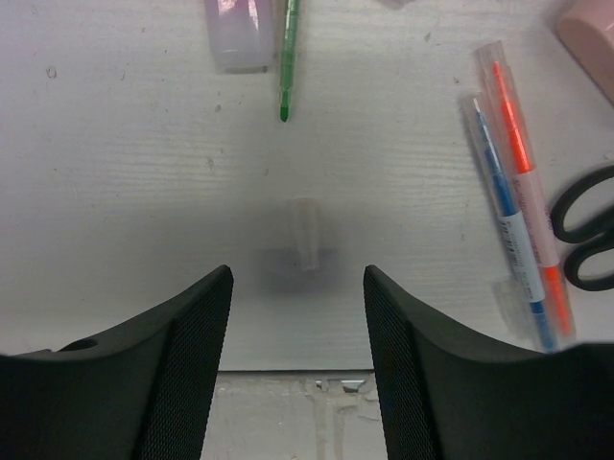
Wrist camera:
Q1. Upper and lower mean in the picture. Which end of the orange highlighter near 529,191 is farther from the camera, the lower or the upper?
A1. lower

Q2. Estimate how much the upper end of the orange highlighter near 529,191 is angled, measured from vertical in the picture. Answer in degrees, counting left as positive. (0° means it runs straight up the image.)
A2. 15

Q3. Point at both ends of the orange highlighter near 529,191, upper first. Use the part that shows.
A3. 489,44 and 569,343

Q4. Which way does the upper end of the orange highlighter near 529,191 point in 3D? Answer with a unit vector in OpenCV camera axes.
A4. (-0.43, -0.85, -0.31)

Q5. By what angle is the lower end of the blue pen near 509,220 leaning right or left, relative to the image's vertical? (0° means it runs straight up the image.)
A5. right by 18°

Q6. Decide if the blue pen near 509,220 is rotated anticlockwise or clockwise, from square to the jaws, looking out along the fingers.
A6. anticlockwise

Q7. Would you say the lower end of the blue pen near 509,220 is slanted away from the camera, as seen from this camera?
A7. yes

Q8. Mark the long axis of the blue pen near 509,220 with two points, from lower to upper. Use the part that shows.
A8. 553,351 and 468,97

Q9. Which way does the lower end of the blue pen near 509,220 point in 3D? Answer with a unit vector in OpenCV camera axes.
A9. (0.45, 0.85, 0.28)

